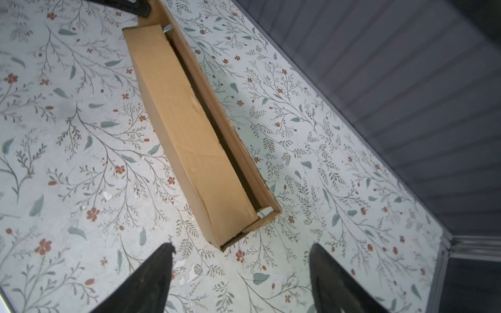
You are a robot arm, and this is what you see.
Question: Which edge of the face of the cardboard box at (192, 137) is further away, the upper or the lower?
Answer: upper

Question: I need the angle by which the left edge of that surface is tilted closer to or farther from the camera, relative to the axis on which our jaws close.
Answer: 11 deg closer

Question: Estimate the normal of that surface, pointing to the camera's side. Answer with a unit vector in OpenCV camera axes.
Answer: x=0.25, y=-0.31, z=-0.92

